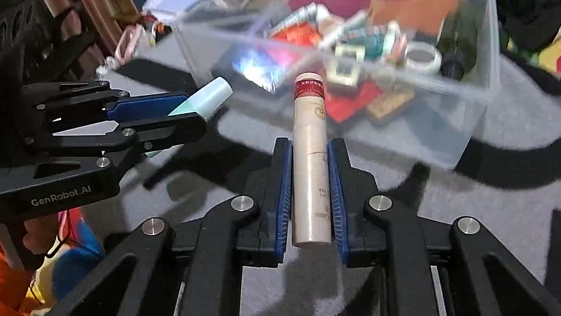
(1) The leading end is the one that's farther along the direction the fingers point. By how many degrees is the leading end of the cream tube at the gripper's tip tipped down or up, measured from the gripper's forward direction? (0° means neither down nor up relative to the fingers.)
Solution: 27° up
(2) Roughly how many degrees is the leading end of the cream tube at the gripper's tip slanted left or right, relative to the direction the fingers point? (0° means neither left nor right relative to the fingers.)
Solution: 1° left
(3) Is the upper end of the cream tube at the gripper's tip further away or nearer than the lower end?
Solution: further away
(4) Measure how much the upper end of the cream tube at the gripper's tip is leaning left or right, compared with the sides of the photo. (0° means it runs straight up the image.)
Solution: 1° left
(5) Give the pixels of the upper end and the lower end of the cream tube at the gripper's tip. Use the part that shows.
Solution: [308, 72] and [312, 246]
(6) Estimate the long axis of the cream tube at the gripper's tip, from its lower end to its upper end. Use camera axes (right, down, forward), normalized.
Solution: x=0.04, y=-0.84, z=0.53
